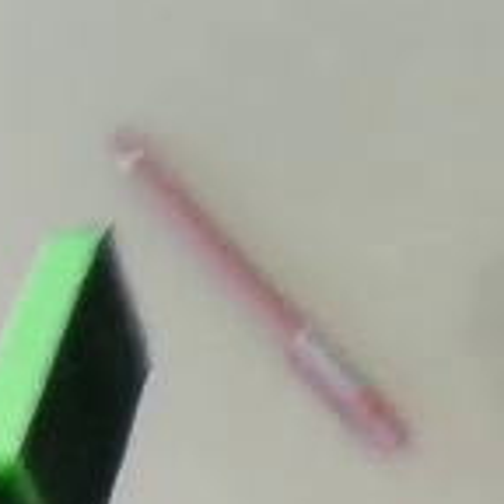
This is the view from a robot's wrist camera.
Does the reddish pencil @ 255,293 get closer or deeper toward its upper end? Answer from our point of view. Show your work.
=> Ends: upper 117,131; lower 400,449
Axis, lower to upper (right, down, forward): (-0.62, -0.71, 0.34)
Result: Deeper.
